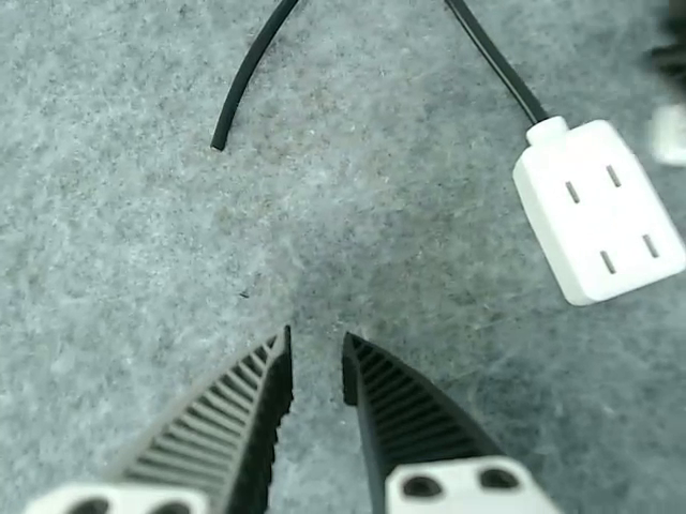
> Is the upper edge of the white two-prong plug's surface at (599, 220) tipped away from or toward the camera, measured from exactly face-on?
Away
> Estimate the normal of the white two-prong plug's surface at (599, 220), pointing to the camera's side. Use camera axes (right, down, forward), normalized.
x=-0.22, y=-0.14, z=-0.96
